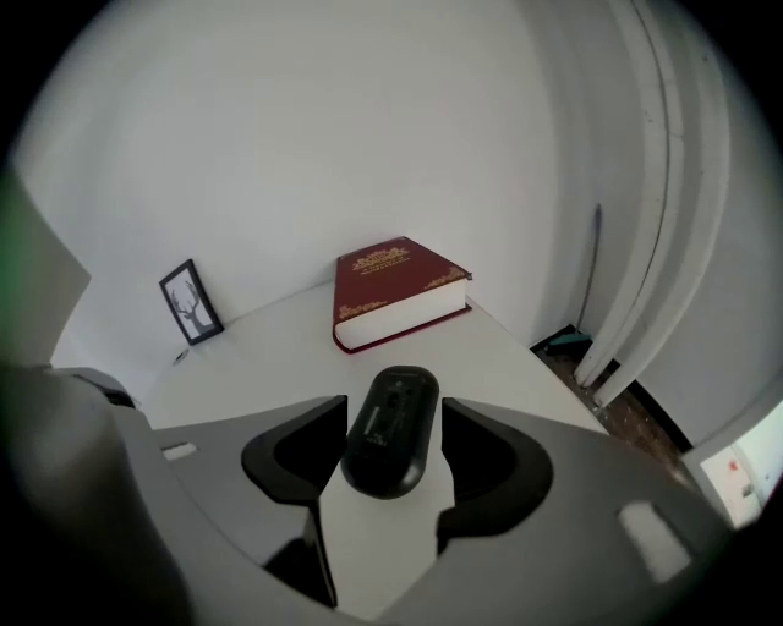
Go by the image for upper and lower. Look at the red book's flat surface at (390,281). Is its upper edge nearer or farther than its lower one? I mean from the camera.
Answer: Farther
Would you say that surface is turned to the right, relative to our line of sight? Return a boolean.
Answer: False
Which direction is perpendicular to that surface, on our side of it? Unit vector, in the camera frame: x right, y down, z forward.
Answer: [-0.25, -0.78, -0.57]
